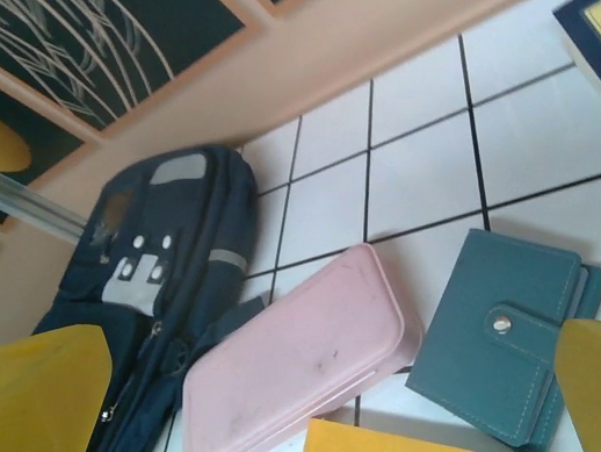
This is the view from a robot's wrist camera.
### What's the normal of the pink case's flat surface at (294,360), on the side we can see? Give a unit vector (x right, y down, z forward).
(-0.64, -0.45, -0.62)

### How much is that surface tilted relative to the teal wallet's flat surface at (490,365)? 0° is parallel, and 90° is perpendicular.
1°

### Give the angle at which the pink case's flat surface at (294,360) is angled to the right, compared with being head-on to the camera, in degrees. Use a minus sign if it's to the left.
-43

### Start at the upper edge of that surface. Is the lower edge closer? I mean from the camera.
yes

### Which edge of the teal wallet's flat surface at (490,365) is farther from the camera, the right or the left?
the left edge

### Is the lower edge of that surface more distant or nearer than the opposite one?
nearer

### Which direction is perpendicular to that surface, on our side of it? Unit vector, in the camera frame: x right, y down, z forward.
(-0.63, -0.44, -0.64)

